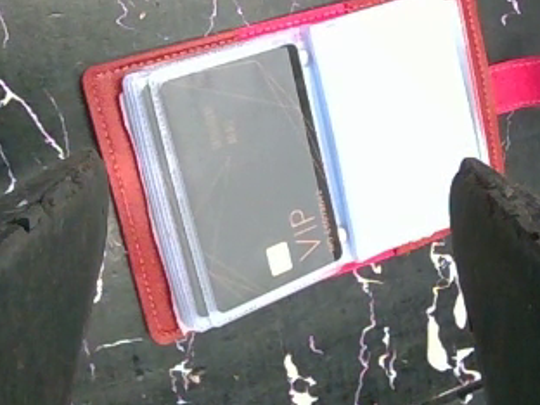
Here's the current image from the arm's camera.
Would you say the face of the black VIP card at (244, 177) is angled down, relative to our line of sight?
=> yes
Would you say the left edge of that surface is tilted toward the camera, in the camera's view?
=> yes
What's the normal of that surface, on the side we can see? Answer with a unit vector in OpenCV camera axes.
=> (0.44, 0.20, -0.88)
